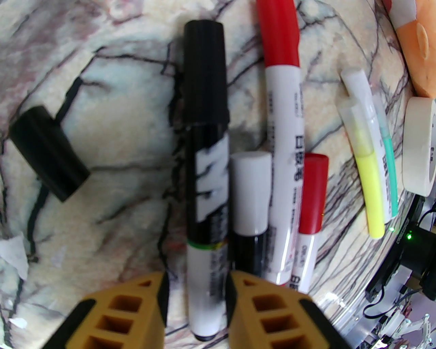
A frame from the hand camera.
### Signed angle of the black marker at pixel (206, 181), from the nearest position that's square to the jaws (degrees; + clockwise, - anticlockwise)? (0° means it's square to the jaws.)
-2

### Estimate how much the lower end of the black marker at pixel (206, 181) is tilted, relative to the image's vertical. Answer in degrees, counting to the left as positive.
0

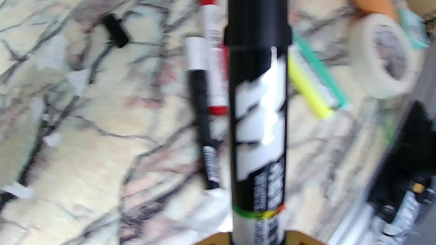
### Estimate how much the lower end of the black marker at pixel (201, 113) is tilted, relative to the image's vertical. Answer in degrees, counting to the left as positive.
-8

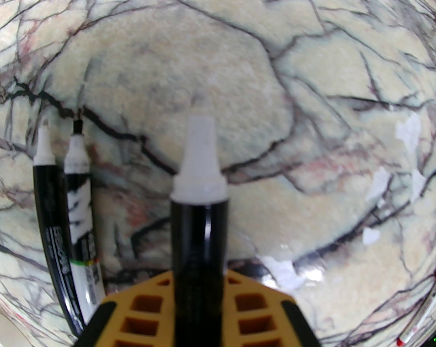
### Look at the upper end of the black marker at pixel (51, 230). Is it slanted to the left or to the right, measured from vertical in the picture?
to the left

